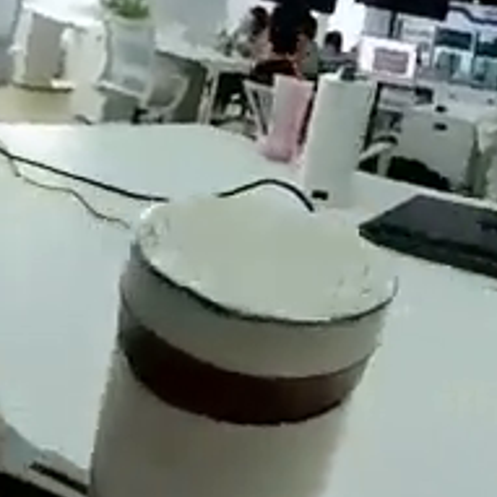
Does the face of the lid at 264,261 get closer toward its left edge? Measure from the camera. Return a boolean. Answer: true
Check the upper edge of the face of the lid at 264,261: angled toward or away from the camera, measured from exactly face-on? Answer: away
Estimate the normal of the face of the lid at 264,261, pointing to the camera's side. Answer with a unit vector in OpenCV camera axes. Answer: (0.21, -0.86, -0.47)
